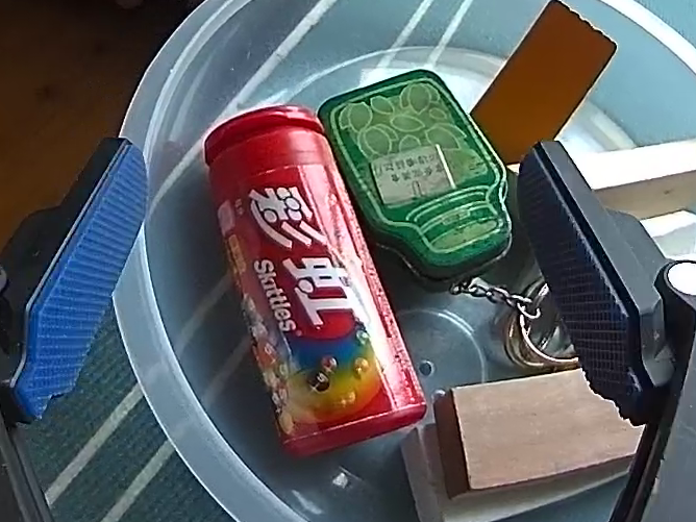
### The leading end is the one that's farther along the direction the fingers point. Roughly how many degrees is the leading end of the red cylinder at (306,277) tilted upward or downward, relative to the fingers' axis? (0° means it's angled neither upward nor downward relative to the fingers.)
Upward by 30 deg.

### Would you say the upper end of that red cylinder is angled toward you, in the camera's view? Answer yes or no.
No.

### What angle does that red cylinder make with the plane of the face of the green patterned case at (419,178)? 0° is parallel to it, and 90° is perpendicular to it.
6 deg.

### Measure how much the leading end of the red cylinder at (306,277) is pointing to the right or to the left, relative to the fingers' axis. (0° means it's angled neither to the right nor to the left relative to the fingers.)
To the left by 18 deg.

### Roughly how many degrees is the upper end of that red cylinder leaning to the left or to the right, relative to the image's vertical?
To the left by 16 deg.

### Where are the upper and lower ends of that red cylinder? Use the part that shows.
(260,109) and (358,442)

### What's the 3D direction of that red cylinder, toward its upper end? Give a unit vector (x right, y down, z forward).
x=-0.29, y=-0.91, z=0.30

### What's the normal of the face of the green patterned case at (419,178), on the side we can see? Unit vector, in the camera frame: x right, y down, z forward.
x=-0.02, y=-0.40, z=-0.92

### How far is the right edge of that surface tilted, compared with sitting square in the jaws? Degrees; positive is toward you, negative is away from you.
3

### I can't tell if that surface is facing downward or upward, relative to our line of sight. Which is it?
Upward.

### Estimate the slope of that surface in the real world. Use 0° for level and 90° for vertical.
16 deg.

